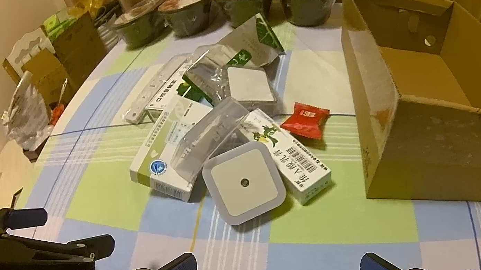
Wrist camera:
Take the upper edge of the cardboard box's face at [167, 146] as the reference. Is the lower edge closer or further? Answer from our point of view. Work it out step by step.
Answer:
Normal (right, down, forward): x=0.11, y=-0.52, z=-0.85
Result: Closer
